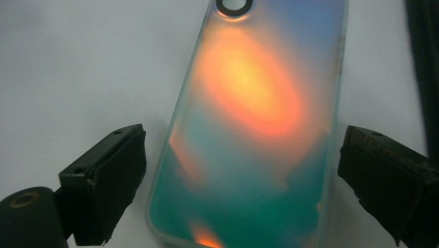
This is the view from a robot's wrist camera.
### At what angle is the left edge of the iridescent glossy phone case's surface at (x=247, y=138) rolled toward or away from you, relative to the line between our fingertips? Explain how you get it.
Normal (right, down, forward): x=-0.02, y=-0.25, z=-0.97
Line between the fingertips: x=1.00, y=0.01, z=0.01
Result: away from me by 2°

